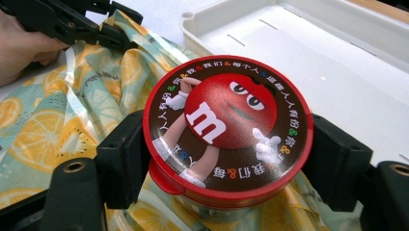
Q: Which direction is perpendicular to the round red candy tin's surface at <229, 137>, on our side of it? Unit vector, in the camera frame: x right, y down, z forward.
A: [0.01, -0.51, -0.86]
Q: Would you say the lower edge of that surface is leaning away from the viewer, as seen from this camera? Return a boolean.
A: False
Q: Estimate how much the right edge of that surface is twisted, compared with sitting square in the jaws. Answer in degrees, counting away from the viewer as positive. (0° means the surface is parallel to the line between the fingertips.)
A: 0
